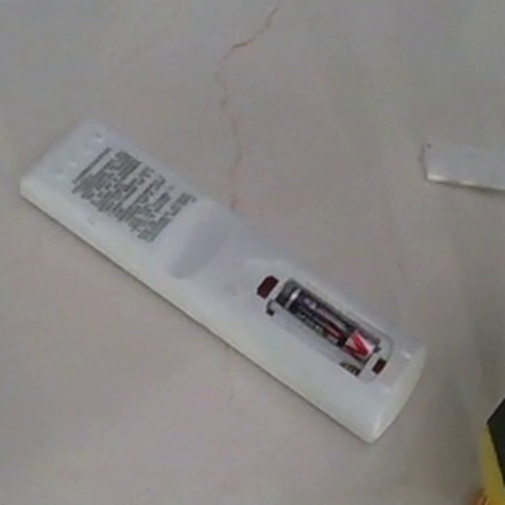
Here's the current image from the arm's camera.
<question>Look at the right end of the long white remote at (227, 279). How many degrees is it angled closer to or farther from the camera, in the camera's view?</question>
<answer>closer to the camera by 8 degrees</answer>
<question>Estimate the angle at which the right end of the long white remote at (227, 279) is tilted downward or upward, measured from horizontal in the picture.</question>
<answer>downward by 35 degrees</answer>
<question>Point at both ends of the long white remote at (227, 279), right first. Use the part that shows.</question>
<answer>(403, 405) and (43, 149)</answer>
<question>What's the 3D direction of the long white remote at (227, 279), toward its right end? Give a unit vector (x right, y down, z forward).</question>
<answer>x=0.81, y=0.57, z=-0.12</answer>
